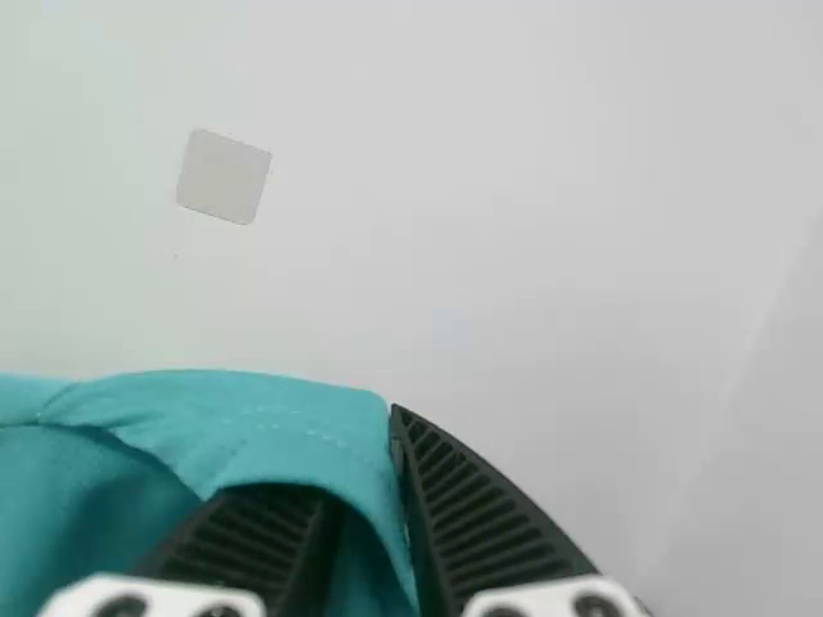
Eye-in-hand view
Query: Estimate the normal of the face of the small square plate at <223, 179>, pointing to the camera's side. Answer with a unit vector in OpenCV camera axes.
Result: x=0.20, y=0.30, z=-0.93
